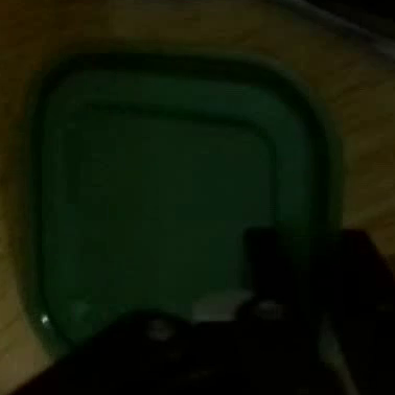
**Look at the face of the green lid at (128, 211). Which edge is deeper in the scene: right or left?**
left

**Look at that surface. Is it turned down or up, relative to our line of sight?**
down

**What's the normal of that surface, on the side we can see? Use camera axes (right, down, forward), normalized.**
(-0.35, 0.29, -0.89)

